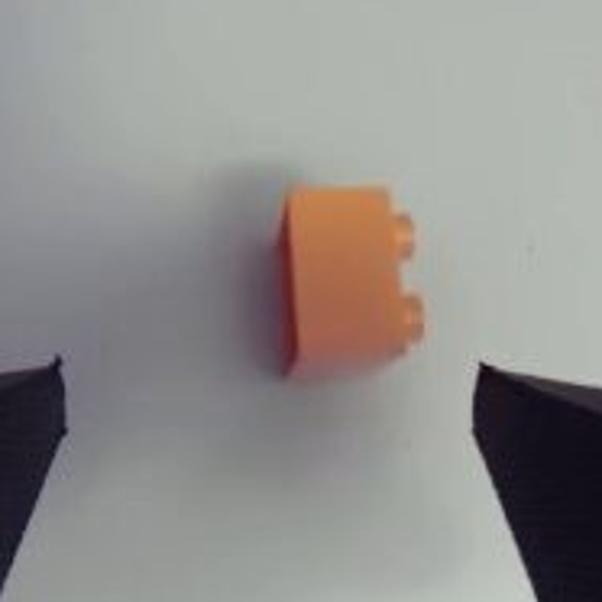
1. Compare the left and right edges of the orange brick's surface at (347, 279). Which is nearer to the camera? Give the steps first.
Normal (right, down, forward): [0.08, -0.19, -0.98]
Result: the left edge
